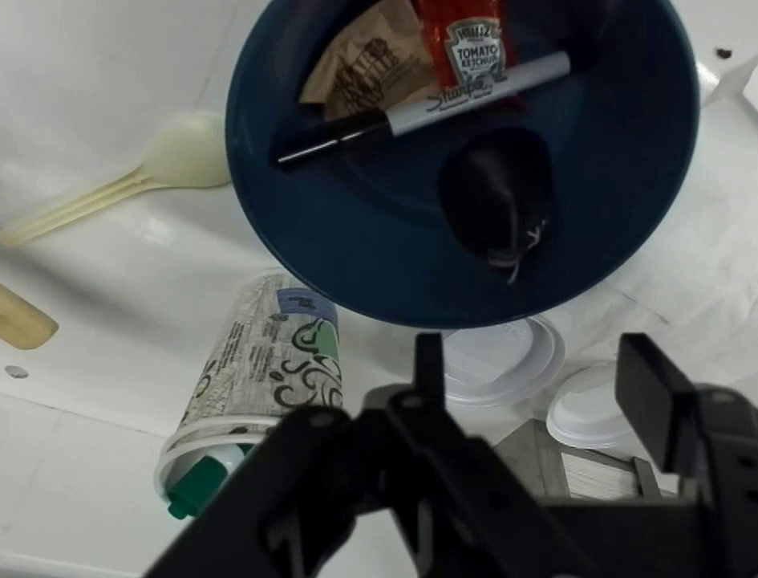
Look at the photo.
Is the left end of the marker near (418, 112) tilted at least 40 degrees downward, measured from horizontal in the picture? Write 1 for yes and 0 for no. 0
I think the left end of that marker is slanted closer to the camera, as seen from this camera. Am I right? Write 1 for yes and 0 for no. 1
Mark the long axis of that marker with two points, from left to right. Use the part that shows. (272, 159) and (570, 63)
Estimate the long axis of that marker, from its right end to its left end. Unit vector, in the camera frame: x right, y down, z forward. [-0.94, 0.35, -0.08]
